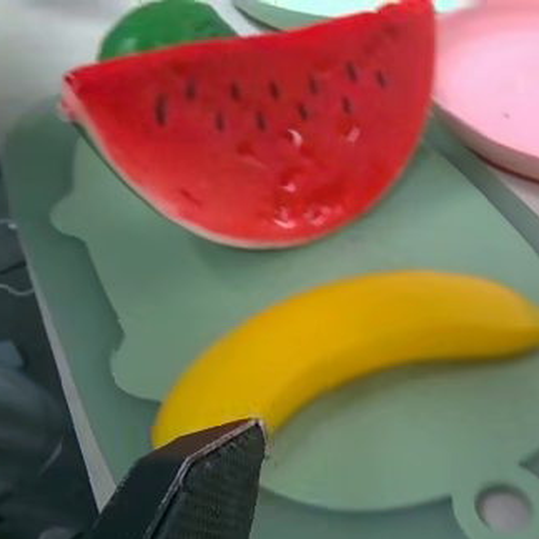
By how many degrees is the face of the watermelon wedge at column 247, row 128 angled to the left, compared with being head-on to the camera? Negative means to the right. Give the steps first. Normal (right, down, forward): x=0.45, y=0.16, z=-0.88
Result: -25
